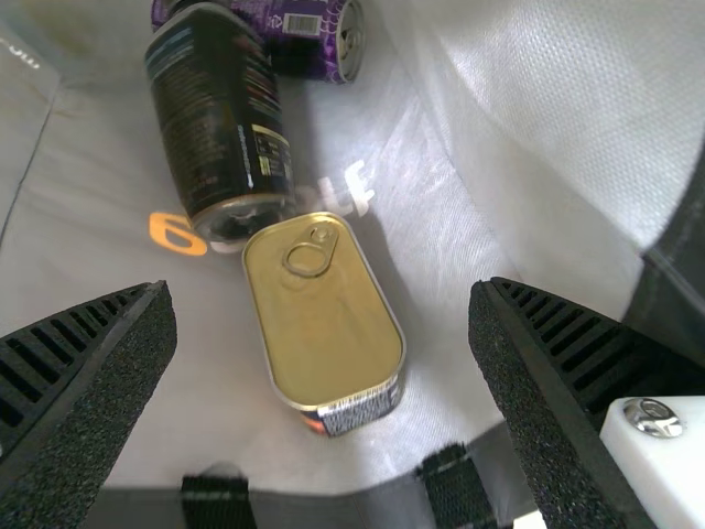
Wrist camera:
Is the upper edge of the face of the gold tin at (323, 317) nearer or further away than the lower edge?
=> Further away.
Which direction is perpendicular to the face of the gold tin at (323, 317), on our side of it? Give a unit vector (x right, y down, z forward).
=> (-0.12, -0.49, -0.86)
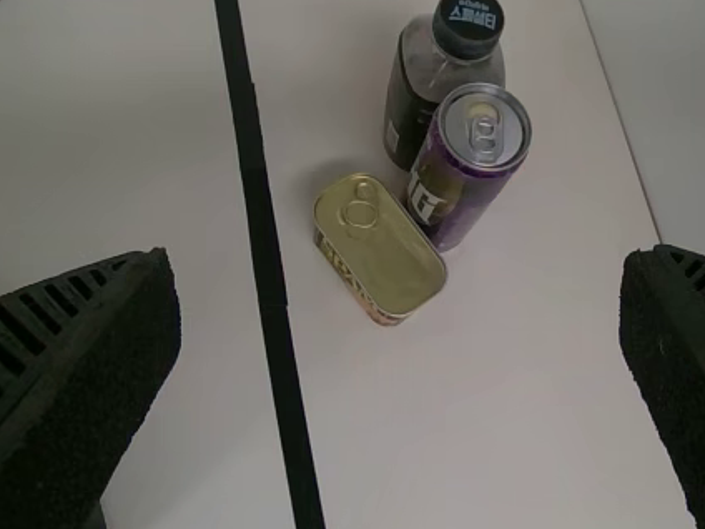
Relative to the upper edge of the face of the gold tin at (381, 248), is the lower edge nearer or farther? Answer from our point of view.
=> Nearer.
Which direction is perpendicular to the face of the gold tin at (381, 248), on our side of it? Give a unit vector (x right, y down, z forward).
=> (0.03, -0.26, -0.97)
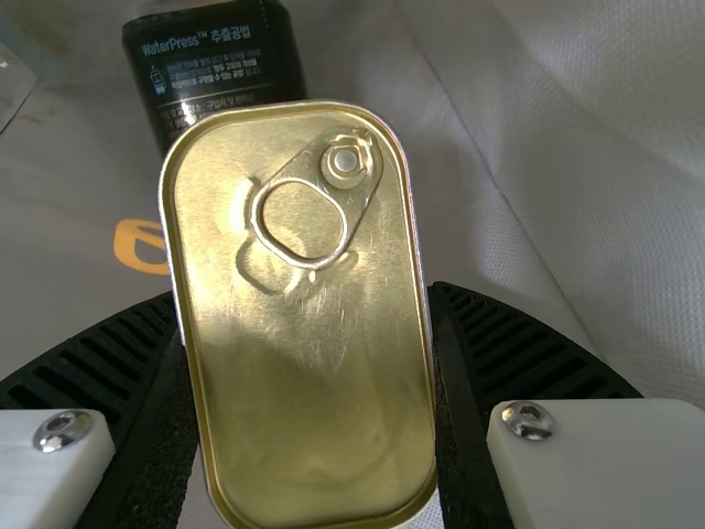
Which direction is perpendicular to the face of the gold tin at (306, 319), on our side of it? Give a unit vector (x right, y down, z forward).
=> (0.07, 0.03, -1.00)
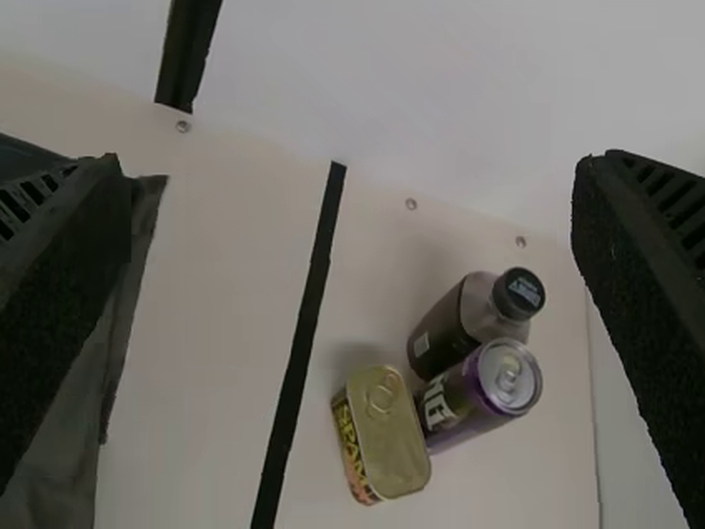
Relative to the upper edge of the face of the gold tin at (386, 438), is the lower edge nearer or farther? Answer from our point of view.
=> Nearer.
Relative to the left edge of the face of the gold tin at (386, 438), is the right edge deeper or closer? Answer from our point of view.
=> Deeper.
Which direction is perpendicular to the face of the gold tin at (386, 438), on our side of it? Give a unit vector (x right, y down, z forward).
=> (0.29, -0.42, -0.86)
